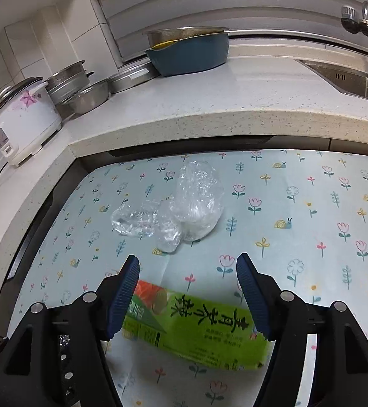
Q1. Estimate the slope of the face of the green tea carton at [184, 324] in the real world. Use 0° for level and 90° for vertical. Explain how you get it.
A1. Normal (right, down, forward): [-0.33, -0.51, -0.79]
Up: [-0.29, -0.64, -0.71]
Result: 10°

